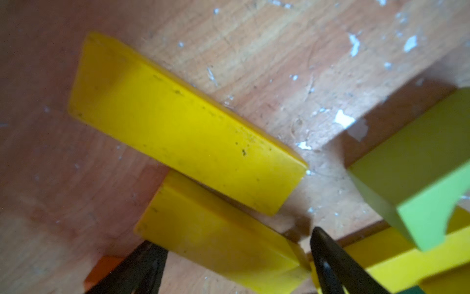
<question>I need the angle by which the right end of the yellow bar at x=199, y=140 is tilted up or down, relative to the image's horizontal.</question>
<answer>down by 28°</answer>
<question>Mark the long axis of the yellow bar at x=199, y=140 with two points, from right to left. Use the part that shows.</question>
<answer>x=296, y=192 and x=67, y=69</answer>
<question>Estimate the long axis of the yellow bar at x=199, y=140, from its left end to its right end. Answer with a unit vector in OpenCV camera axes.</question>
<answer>x=0.87, y=0.45, z=0.19</answer>
